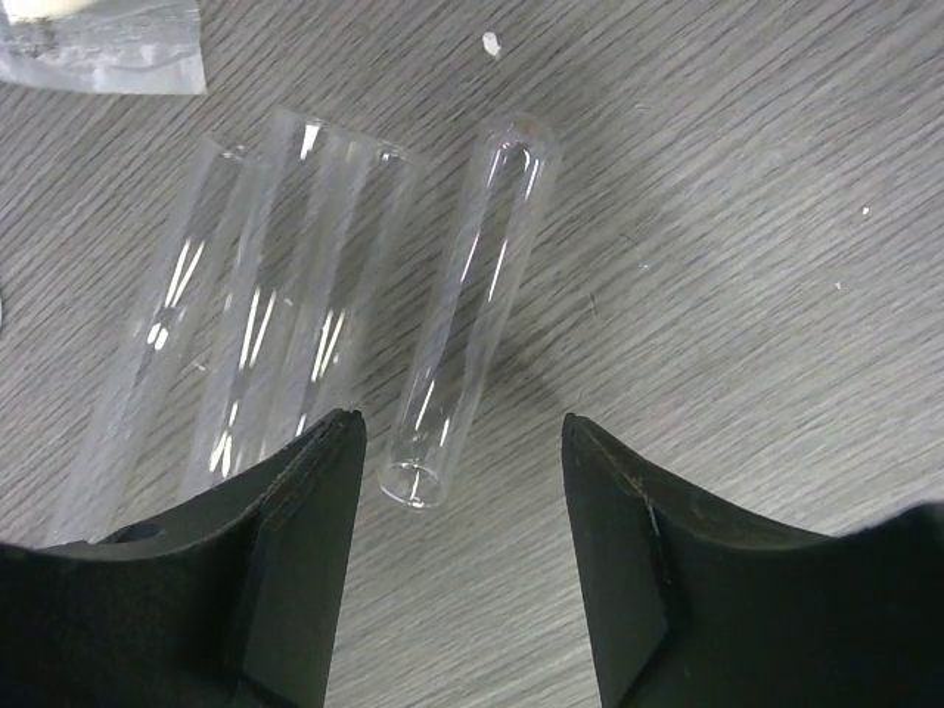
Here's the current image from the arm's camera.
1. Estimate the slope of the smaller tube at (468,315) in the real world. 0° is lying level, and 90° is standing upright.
0°.
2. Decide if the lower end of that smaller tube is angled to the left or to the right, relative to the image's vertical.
Left.
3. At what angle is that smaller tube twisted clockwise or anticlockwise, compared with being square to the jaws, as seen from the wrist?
19° clockwise.
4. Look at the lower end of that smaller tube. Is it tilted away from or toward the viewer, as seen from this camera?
Away.
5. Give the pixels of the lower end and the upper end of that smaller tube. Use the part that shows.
(407,506) and (531,116)
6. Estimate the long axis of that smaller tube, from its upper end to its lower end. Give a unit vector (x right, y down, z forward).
x=-0.30, y=0.90, z=0.33
